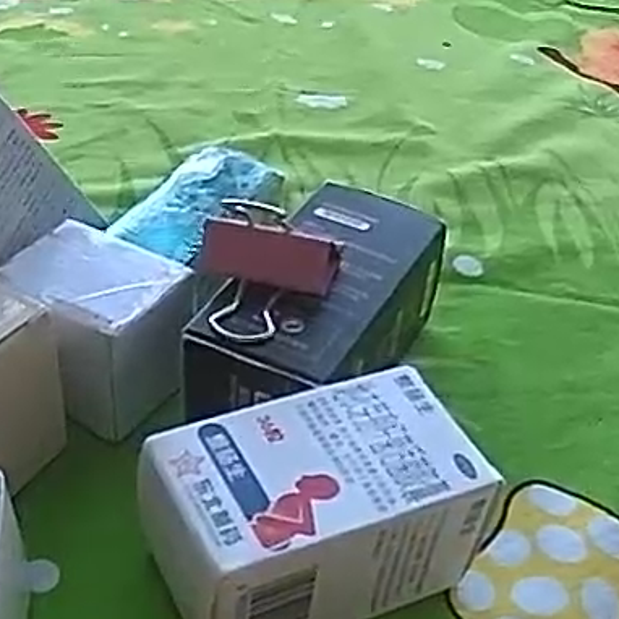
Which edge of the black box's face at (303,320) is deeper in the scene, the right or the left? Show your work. Normal (right, down, forward): x=0.10, y=-0.77, z=-0.63
Result: The right edge.
